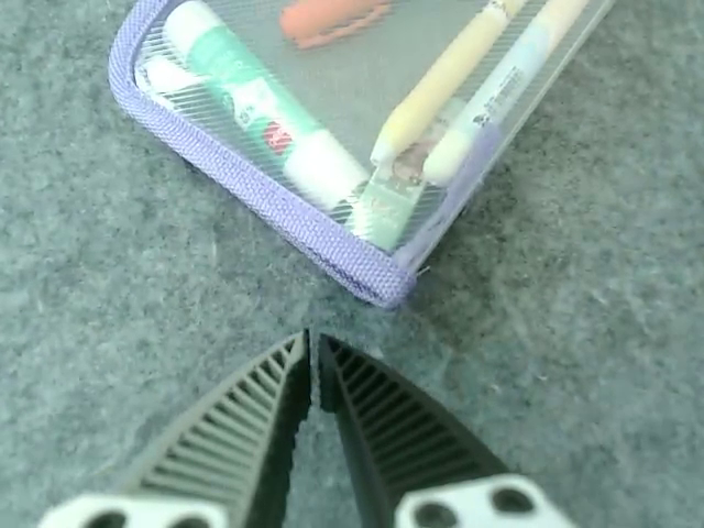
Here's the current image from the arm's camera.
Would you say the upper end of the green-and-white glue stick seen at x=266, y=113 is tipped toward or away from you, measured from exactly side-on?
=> Away.
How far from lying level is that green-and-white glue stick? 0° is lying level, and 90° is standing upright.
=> 3 deg.
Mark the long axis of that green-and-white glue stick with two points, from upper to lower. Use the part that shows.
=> x=174, y=8 and x=344, y=202
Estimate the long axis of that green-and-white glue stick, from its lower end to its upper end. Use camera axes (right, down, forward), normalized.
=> (-0.63, -0.74, 0.22)
